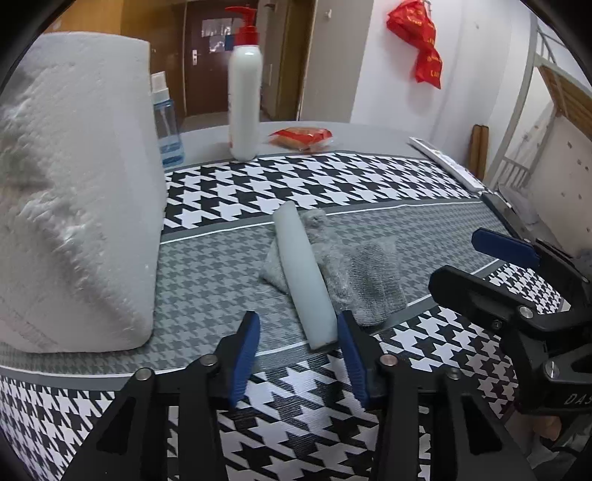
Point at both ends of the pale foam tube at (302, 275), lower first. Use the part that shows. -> (324, 346) and (280, 204)
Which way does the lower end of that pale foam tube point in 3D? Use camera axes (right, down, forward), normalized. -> (0.25, 0.79, -0.56)
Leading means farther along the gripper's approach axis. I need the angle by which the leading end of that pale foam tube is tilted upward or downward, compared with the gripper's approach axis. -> 43° upward.
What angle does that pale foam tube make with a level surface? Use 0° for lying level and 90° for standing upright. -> 7°.
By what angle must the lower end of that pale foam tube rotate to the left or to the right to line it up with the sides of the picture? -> Turn it 17° to the left.
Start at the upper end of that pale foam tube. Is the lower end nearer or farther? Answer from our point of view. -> Nearer.
